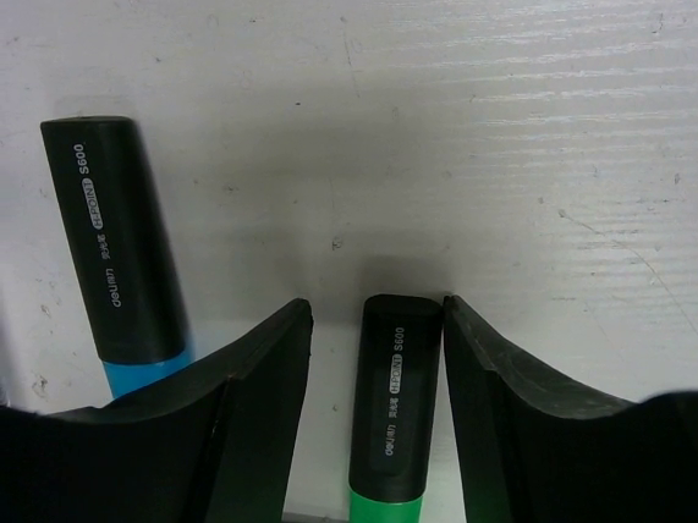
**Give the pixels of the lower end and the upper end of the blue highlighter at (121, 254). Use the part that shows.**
(152, 386) and (89, 116)

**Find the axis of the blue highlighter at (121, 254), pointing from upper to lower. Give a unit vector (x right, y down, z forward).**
x=0.06, y=0.93, z=0.37

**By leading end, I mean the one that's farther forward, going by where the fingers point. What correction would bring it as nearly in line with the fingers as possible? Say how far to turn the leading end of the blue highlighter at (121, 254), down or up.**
Turn it 60 degrees down.

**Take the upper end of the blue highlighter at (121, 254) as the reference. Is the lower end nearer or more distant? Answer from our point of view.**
More distant.

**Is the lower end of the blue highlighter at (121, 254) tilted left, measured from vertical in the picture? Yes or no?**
No.

